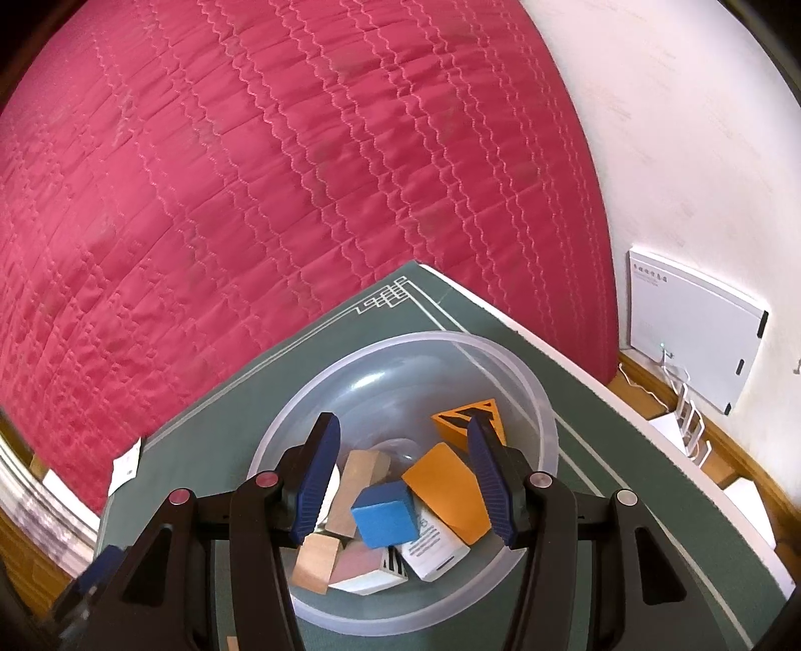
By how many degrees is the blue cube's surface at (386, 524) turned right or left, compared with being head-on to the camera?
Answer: left by 10°
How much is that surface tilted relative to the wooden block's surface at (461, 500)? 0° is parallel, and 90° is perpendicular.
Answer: 21°
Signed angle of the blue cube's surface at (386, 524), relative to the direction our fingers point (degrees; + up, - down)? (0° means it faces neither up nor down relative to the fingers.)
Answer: 20
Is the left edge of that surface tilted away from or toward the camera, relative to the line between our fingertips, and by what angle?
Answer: away from the camera by 6°
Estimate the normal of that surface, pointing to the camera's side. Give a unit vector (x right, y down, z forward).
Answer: x=-0.11, y=-0.13, z=-0.99
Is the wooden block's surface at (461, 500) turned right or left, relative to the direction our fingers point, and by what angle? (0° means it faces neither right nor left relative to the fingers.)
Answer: left by 2°
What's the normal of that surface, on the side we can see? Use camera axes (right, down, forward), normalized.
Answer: x=-0.02, y=-0.47, z=-0.88
